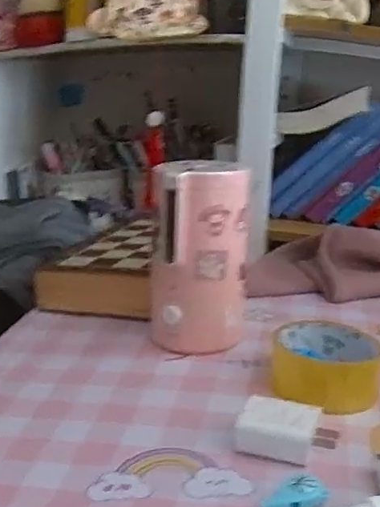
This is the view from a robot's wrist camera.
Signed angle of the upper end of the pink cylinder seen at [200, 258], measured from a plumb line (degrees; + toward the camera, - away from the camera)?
0

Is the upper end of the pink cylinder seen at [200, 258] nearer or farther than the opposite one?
Nearer.

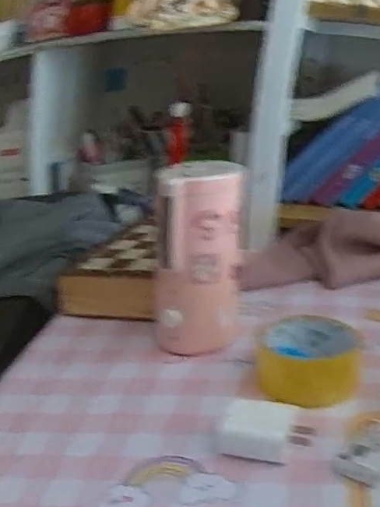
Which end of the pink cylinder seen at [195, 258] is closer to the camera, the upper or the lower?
Upper.

